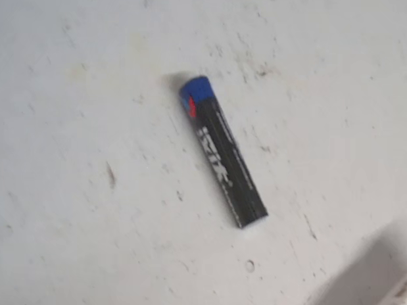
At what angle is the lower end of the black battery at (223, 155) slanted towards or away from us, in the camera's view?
towards by 12 deg
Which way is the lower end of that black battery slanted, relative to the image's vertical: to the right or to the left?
right
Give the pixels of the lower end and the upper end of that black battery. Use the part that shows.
(253, 222) and (190, 80)
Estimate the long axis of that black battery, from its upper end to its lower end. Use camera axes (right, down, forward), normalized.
x=0.43, y=0.88, z=-0.22
